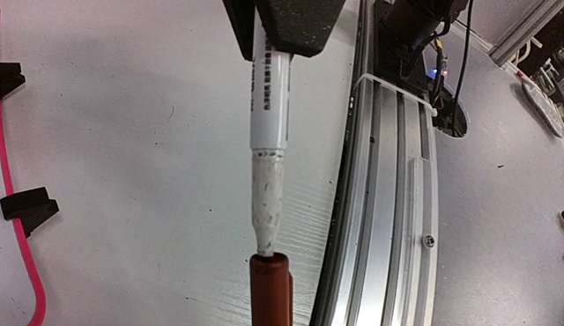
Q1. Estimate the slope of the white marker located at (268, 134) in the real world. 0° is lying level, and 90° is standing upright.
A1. 32 degrees

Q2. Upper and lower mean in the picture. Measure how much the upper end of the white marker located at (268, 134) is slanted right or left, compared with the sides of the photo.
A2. right by 1 degree

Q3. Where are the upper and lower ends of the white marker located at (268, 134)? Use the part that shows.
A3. (271, 12) and (265, 255)

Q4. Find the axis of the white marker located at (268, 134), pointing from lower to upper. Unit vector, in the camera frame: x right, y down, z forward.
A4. (0.03, -1.00, -0.06)

